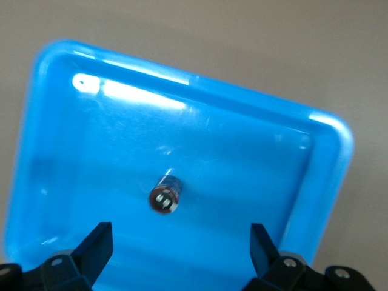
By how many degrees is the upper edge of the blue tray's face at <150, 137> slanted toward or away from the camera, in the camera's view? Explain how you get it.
Normal (right, down, forward): x=-0.02, y=0.12, z=-0.99
Result: 5° toward
